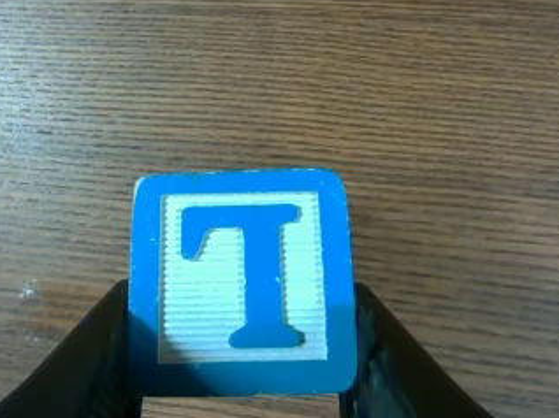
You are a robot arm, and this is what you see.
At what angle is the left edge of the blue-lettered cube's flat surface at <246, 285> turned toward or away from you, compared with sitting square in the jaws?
1 degree away from me
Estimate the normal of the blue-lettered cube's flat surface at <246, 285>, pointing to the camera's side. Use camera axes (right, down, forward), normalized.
x=0.04, y=-0.08, z=-1.00
